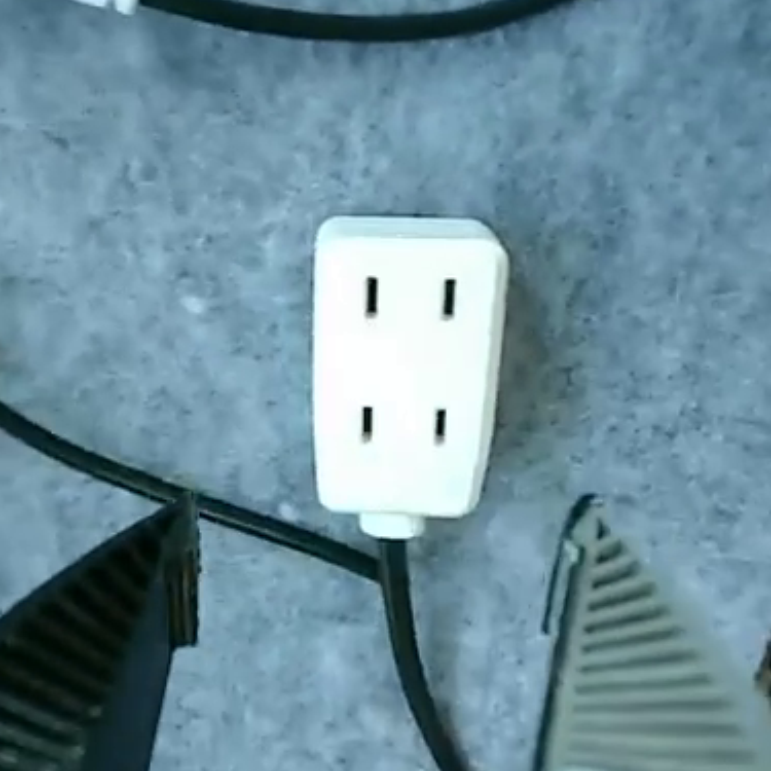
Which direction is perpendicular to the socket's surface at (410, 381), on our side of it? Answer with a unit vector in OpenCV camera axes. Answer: [0.04, 0.41, -0.91]
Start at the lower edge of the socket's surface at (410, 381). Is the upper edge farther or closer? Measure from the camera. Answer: closer
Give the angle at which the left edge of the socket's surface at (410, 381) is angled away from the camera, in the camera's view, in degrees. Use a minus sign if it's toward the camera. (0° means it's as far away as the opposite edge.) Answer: -4
